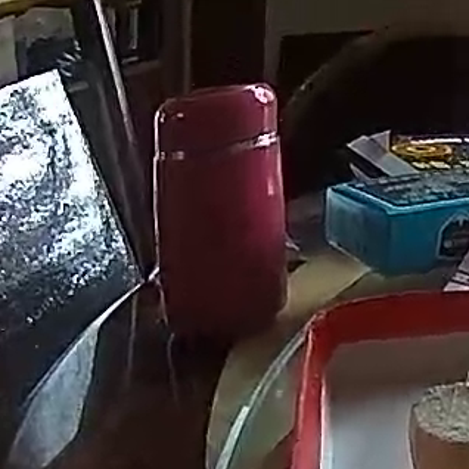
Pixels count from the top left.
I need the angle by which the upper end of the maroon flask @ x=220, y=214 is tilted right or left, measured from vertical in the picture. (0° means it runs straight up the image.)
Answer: 2° left.
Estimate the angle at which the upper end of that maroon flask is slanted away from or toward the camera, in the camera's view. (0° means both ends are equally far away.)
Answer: 8° toward.
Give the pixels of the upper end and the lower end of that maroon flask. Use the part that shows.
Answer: x=220, y=85 and x=227, y=345
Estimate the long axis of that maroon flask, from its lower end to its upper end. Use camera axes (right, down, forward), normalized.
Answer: [-0.09, -0.98, -0.16]
